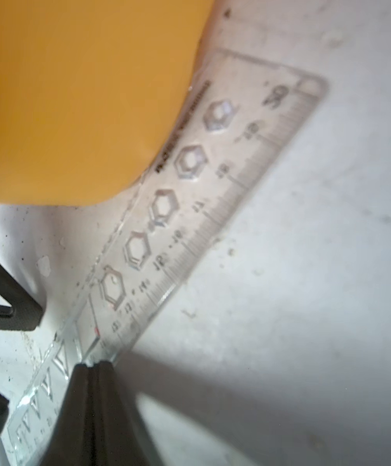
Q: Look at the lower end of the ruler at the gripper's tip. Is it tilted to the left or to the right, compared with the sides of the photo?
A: To the left.
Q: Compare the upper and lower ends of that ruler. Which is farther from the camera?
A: The lower end.
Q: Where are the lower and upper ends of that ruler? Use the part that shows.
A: (4,448) and (285,60)
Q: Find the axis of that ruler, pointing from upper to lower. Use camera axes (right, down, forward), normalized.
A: [-0.60, 0.73, 0.33]
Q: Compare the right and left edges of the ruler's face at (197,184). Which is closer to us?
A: The right edge.
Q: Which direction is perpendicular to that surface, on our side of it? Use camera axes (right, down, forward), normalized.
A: [-0.54, -0.03, -0.84]
